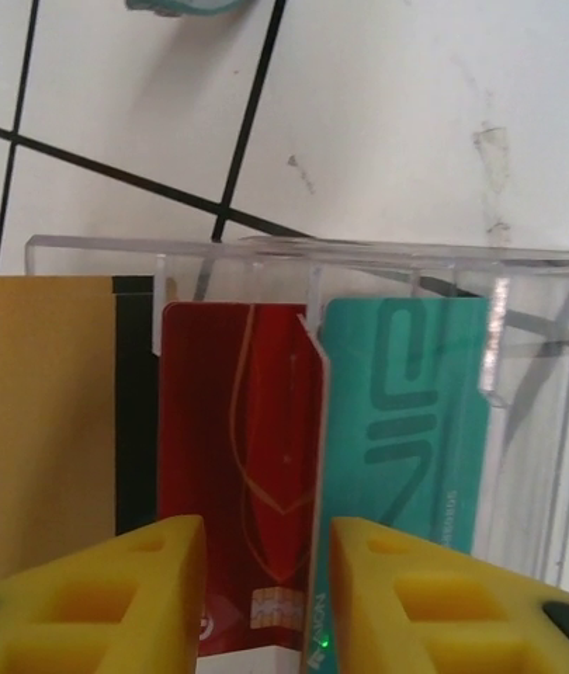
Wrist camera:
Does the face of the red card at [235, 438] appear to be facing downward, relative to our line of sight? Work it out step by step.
Normal (right, down, forward): x=0.00, y=0.15, z=-0.99
Result: yes
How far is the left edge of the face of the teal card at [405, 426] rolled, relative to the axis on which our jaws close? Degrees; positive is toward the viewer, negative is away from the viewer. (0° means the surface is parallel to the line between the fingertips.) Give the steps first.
Normal (right, down, forward): x=0.30, y=0.16, z=-0.94
Line between the fingertips: x=1.00, y=0.00, z=0.04
Result: 15
